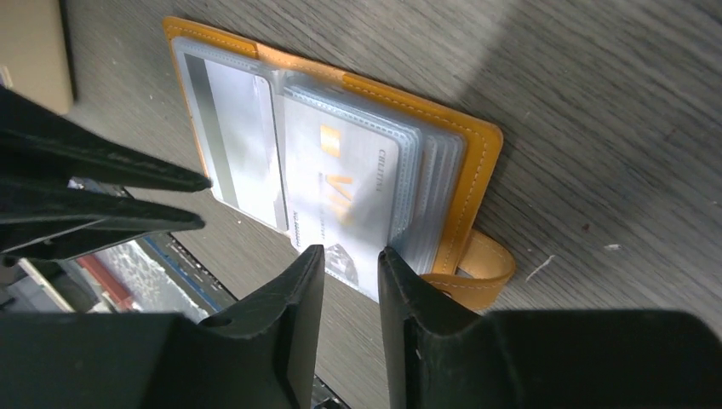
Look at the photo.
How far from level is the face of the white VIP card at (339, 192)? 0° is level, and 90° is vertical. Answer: 1 degree.
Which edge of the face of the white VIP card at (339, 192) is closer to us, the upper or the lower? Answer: Upper.
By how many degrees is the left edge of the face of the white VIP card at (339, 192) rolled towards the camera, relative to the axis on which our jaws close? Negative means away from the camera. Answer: -37
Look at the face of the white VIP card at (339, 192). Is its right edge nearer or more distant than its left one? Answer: Nearer.
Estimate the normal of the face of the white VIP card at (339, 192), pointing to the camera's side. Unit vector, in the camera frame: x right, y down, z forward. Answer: (-0.59, 0.51, -0.63)
